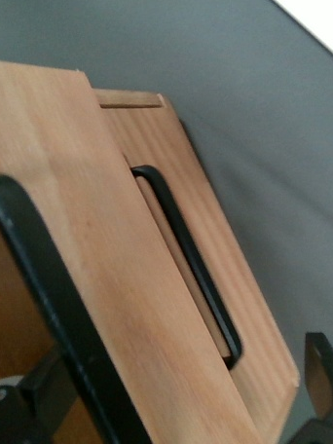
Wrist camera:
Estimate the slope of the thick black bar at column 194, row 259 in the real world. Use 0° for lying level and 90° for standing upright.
2 degrees
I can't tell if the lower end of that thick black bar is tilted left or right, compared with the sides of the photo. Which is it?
right
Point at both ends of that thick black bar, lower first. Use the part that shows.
column 243, row 362 and column 148, row 160
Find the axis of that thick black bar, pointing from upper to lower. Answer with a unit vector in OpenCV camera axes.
x=0.42, y=0.90, z=-0.04
